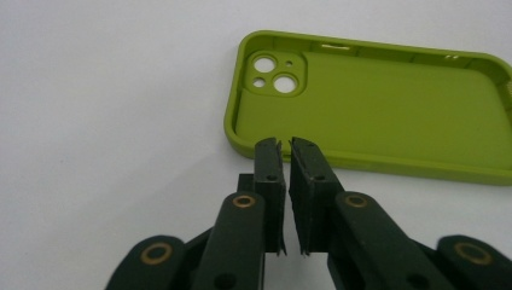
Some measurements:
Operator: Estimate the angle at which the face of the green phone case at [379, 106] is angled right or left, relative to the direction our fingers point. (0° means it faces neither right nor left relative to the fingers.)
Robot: 2° right.
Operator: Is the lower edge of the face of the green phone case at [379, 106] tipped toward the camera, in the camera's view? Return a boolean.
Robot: True
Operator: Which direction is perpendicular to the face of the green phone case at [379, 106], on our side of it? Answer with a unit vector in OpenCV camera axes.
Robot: x=0.03, y=-0.43, z=-0.90
